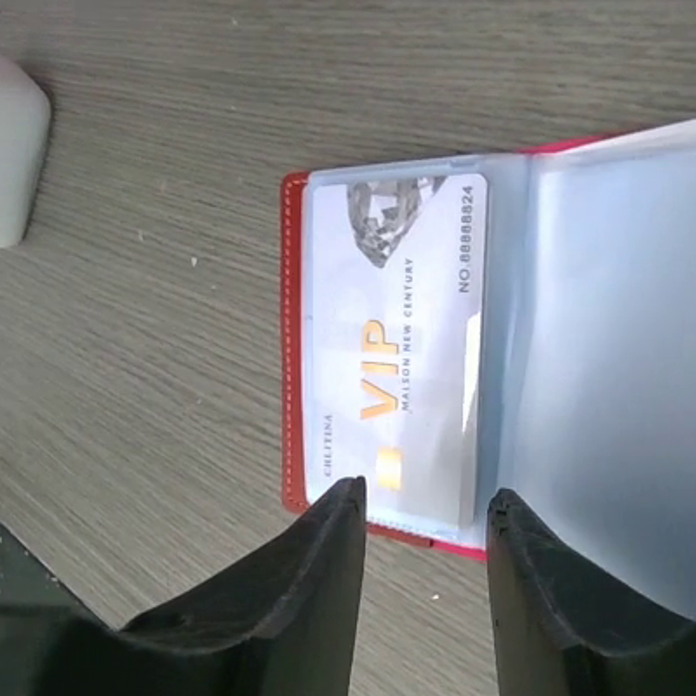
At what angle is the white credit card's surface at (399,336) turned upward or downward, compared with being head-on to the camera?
3 deg down.
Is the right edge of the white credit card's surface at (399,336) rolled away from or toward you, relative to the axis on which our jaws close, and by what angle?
34 deg toward.
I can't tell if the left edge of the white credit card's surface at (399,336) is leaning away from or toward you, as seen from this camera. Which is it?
Away.
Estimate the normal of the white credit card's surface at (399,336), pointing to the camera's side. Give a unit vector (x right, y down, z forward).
[-0.66, 0.05, -0.75]
